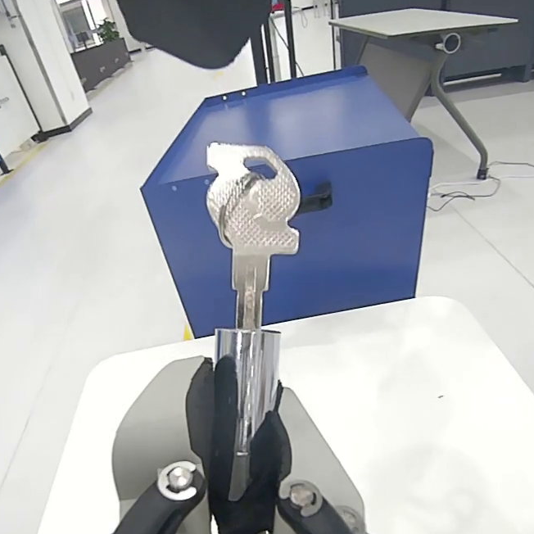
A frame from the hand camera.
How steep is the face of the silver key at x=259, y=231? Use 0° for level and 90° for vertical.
62°
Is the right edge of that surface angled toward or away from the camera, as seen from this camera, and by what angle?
away by 6°
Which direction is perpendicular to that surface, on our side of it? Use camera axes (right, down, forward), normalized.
[0.13, -0.04, -0.99]
